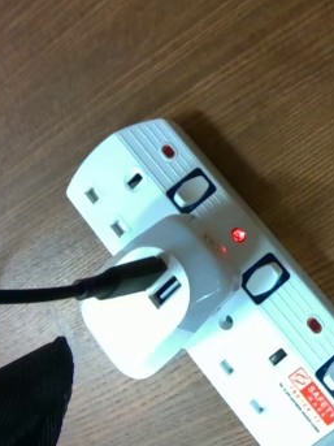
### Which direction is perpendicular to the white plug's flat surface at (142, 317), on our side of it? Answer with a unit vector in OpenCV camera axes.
x=-0.56, y=0.13, z=-0.82

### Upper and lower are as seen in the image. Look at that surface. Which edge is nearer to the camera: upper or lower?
The upper edge

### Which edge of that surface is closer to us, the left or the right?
The right edge

